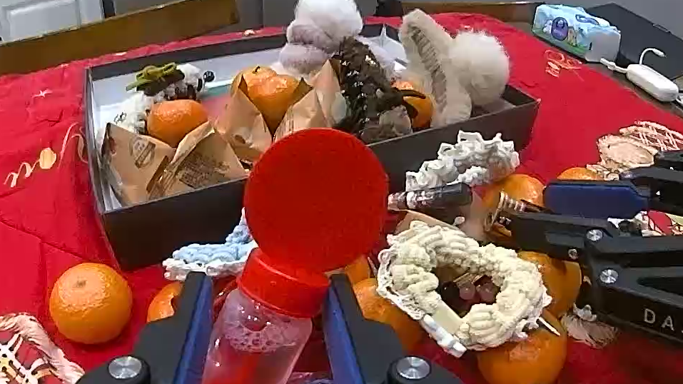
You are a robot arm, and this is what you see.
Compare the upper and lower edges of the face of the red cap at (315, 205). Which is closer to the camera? the upper edge
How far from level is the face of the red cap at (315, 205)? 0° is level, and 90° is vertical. 65°
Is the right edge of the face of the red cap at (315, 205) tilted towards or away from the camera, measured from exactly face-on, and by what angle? away from the camera by 1°
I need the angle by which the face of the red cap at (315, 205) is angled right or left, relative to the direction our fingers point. left by 6°
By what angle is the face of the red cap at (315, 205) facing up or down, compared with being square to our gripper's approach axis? up by 5°
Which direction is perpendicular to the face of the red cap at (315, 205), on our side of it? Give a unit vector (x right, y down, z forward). (0.07, 0.22, -0.97)
